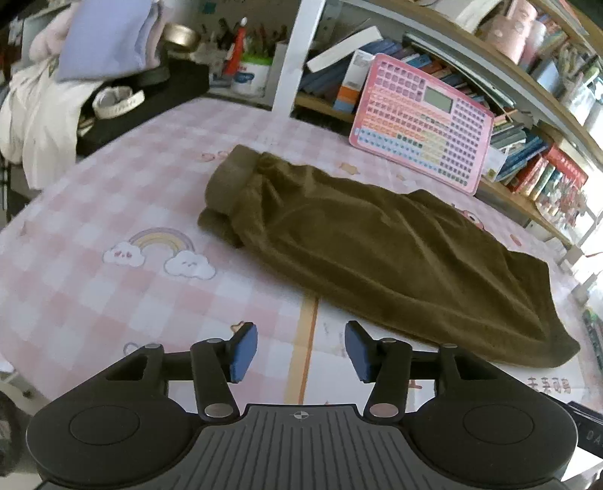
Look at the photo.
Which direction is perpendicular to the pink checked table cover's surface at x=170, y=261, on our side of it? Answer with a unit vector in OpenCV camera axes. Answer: (0.27, -0.70, -0.67)
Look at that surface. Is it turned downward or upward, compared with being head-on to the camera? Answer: upward
